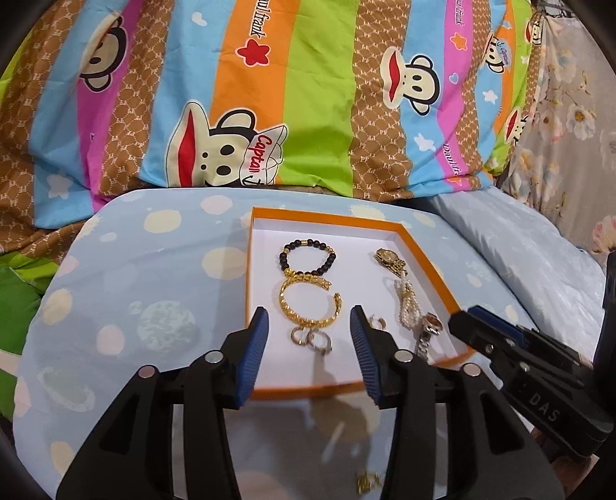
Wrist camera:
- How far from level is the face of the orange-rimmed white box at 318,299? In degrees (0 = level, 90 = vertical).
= 0 degrees
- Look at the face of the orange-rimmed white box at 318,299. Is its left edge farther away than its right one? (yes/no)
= no
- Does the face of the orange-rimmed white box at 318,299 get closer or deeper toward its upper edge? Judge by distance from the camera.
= deeper
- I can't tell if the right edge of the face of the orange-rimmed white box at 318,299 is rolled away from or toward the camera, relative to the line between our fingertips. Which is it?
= away
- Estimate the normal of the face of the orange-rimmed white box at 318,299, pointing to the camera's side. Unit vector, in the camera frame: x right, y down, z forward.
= [0.21, -0.76, -0.62]
